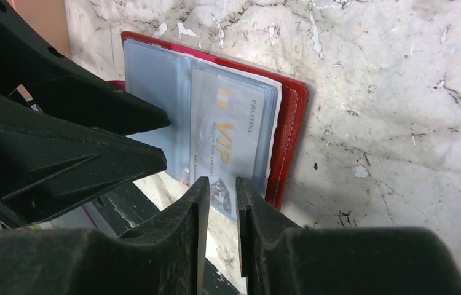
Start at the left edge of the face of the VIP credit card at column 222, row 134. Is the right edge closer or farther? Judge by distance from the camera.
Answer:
closer
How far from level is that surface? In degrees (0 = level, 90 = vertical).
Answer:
3 degrees
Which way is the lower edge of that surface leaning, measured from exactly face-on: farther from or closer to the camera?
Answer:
farther
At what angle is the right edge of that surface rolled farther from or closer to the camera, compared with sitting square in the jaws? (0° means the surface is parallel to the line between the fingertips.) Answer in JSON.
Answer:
{"direction": "closer", "degrees": 44}
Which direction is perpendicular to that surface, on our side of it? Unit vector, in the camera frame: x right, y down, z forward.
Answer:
[-0.70, 0.28, -0.66]
